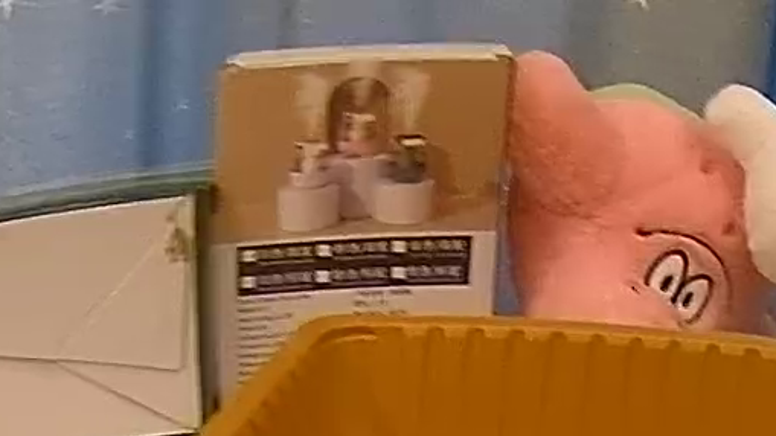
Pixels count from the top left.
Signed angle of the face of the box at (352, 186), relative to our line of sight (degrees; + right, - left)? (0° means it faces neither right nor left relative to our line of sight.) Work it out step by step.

Normal (right, down, forward): x=-0.01, y=0.11, z=-0.99
Result: -2

